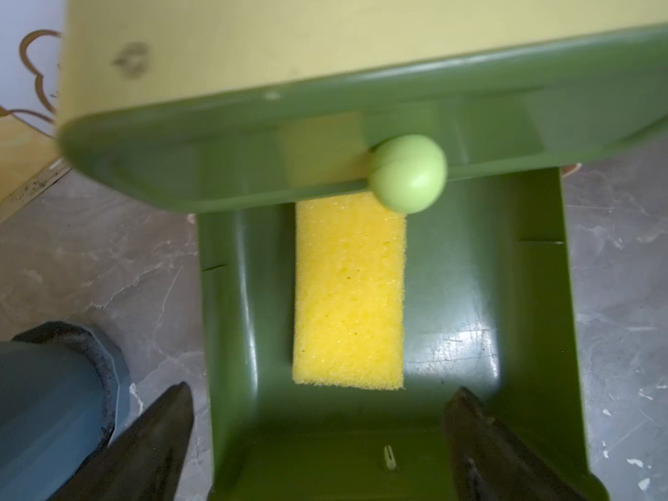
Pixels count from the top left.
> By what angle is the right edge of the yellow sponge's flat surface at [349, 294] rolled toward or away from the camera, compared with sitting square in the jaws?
Toward the camera by 7°
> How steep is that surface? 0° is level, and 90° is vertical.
9°
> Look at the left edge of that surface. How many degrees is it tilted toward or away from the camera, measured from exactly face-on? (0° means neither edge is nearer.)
0°
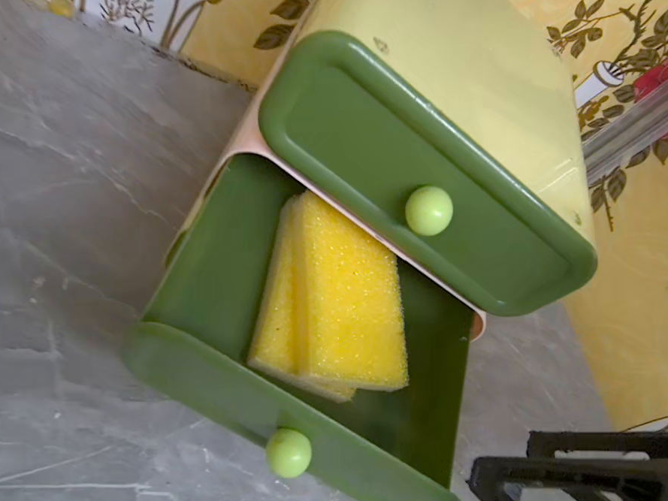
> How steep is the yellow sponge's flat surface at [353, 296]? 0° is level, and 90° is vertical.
7°
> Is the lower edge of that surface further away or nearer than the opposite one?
Nearer
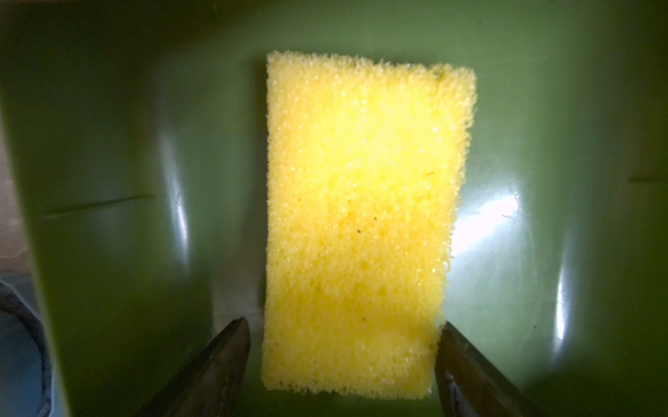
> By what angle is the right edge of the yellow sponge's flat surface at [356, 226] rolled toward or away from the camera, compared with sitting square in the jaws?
Toward the camera by 1°
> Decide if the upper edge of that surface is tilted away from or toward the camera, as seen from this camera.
Toward the camera
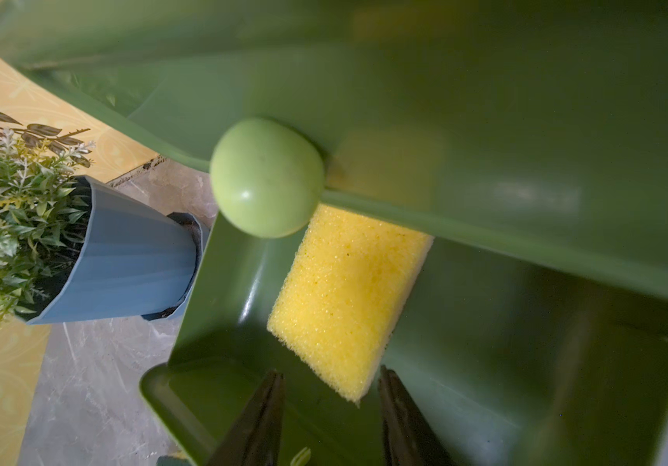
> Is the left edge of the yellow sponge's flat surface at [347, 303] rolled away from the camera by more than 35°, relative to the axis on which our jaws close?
No
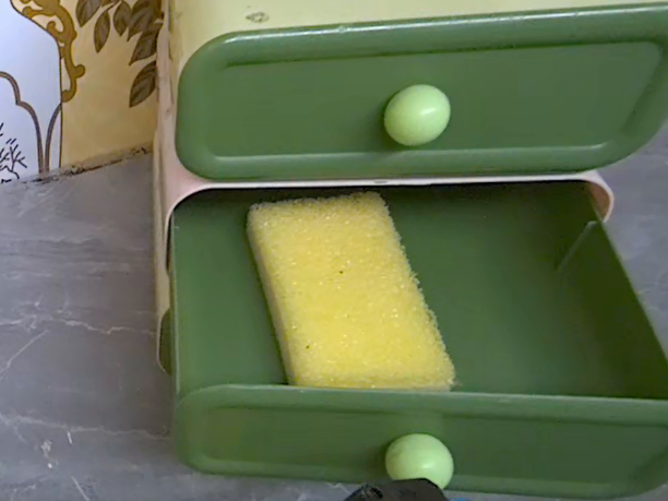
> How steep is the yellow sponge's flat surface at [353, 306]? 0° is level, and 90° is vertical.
3°
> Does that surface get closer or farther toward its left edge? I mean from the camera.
Closer
